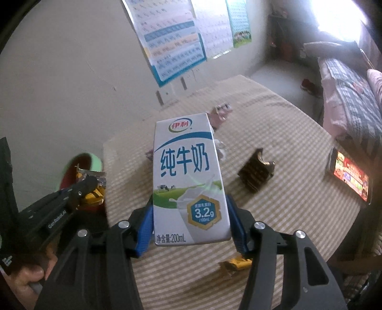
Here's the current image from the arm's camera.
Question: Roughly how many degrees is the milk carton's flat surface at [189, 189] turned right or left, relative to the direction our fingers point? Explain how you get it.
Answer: Normal (right, down, forward): [-0.12, -0.48, -0.87]
Fingers: [0.00, -0.22, 0.98]
Result: 9° left

